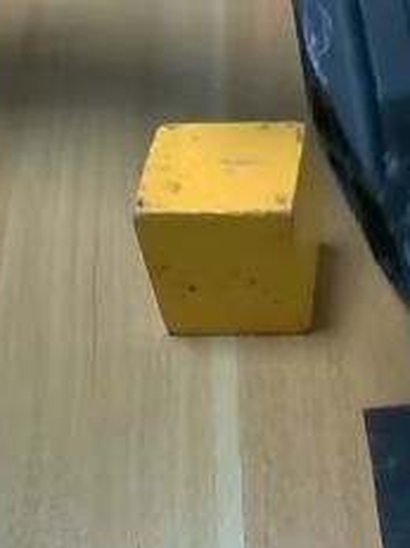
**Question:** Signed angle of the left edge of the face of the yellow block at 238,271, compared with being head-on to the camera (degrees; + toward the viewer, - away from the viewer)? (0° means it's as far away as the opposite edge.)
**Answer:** -7

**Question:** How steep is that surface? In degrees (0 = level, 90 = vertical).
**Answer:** 86°

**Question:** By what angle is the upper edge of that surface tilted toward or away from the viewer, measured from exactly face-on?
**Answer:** toward the viewer by 35°

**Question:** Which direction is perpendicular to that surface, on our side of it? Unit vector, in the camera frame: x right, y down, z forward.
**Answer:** (-0.12, 0.58, -0.81)

